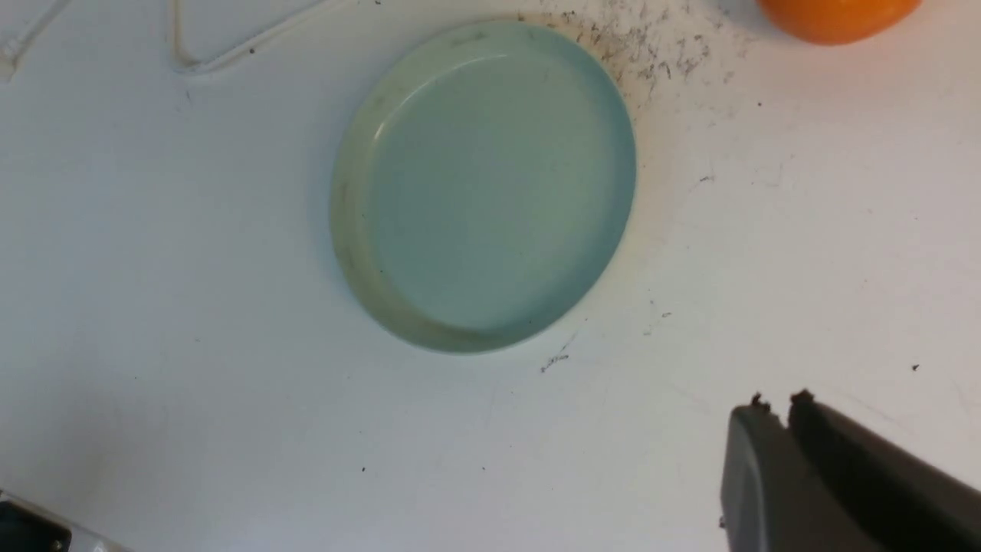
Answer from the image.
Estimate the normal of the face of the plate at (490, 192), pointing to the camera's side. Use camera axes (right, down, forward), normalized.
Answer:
x=-0.42, y=-0.18, z=-0.89
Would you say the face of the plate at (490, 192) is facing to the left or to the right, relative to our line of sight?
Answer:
To the left.
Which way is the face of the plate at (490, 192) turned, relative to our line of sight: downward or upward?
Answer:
Upward.
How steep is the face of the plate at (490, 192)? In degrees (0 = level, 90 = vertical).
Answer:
0 deg.
